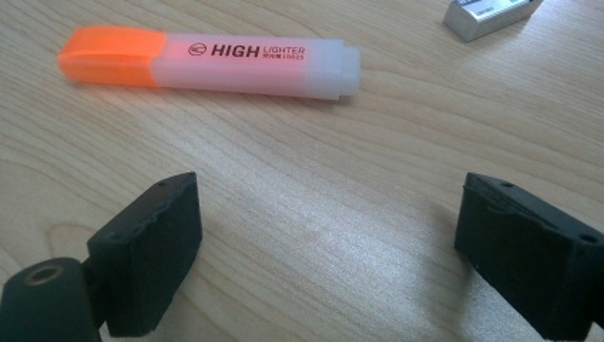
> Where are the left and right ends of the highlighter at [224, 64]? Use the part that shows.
[56, 50] and [360, 76]
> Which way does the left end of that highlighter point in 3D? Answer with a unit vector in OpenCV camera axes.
x=-0.99, y=-0.11, z=0.06
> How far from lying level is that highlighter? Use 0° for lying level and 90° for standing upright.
0°
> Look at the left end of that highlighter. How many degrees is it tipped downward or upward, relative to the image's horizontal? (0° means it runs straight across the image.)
Upward by 5°
